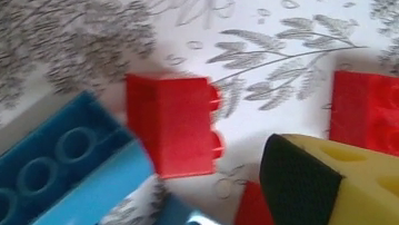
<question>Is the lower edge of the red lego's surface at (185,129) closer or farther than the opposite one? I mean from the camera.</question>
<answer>farther</answer>
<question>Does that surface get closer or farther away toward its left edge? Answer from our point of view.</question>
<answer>closer</answer>
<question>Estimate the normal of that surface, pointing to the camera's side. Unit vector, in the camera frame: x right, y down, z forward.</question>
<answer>x=0.45, y=0.12, z=-0.89</answer>
